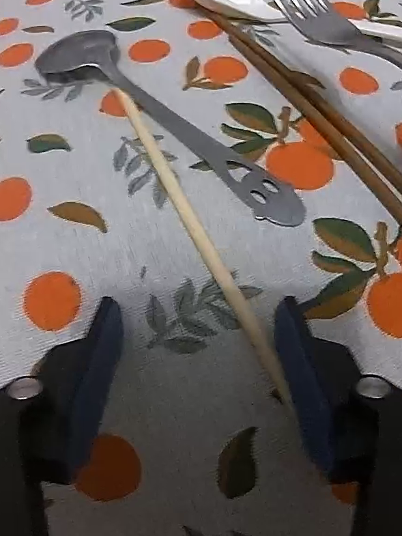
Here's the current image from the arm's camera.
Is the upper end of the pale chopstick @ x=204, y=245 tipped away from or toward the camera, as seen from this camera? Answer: Away
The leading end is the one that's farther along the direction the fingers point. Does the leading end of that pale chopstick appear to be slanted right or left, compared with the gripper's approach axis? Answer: Left
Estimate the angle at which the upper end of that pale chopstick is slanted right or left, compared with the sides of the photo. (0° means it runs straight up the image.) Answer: Left by 29 degrees
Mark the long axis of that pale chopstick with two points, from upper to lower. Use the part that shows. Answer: x=117, y=87 and x=292, y=400
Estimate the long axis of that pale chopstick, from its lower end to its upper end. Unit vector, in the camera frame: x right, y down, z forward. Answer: (-0.44, -0.82, 0.37)
